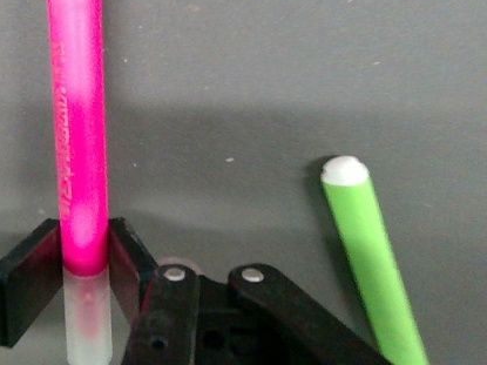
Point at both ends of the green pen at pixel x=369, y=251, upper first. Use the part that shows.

x=337, y=157 and x=408, y=364

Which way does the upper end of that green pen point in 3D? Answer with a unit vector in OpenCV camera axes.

x=-0.30, y=-0.84, z=-0.45

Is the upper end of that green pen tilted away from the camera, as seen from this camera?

no

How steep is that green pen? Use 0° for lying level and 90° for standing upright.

1 deg

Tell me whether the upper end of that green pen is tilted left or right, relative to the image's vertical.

left

